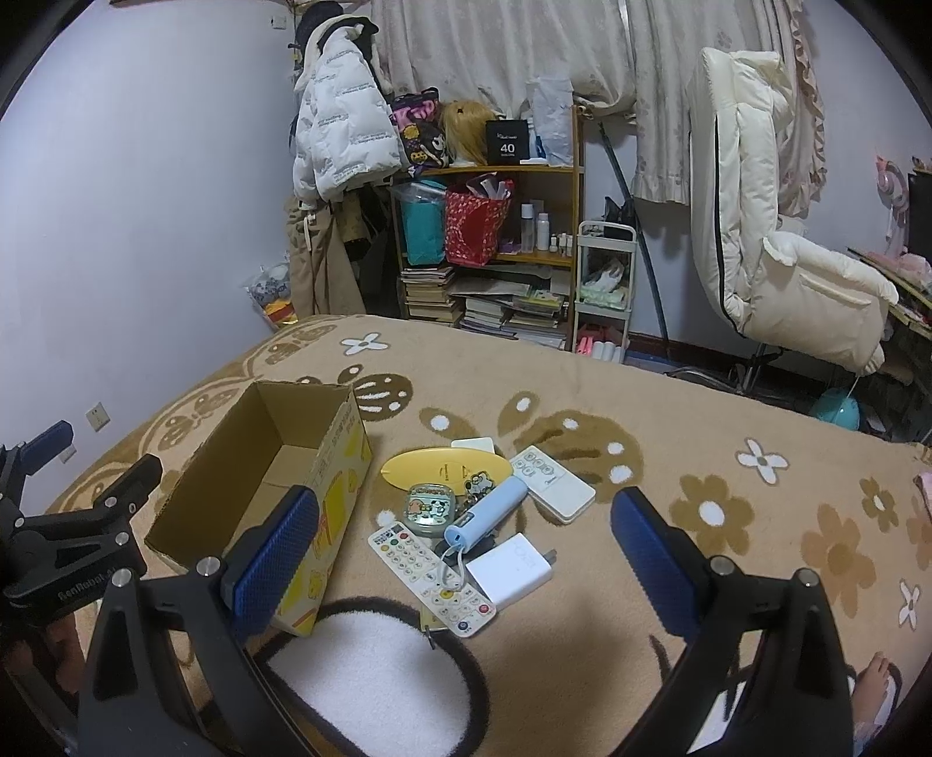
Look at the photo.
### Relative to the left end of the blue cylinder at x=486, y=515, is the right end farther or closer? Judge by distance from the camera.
Farther

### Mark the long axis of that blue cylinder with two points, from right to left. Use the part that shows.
x=522, y=480 and x=449, y=549

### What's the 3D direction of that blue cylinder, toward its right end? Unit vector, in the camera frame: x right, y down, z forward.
x=0.59, y=-0.26, z=0.77

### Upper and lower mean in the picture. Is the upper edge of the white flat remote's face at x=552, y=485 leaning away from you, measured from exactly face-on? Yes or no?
Yes

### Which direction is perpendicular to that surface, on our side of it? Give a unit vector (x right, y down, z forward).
x=-0.13, y=-0.82, z=-0.55

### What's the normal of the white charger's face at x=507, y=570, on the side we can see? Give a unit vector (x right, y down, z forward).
x=-0.11, y=-0.82, z=-0.56

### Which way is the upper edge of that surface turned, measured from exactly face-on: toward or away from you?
Away

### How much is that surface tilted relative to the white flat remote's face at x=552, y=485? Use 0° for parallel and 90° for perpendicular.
2°

